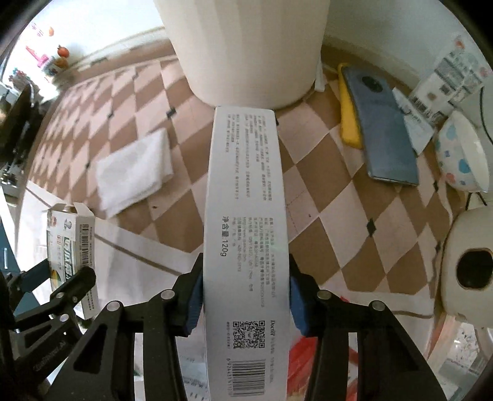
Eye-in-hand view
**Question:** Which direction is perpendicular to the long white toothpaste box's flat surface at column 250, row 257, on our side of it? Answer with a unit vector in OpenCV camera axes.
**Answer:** x=0.09, y=-0.35, z=-0.93

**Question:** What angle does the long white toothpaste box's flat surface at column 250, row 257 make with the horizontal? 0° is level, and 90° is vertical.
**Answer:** 11°.

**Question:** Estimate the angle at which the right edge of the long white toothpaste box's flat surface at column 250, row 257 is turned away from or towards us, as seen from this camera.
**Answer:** Away by 7°.

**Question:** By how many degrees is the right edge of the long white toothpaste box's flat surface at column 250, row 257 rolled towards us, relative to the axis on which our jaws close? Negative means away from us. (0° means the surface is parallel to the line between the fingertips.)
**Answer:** -5

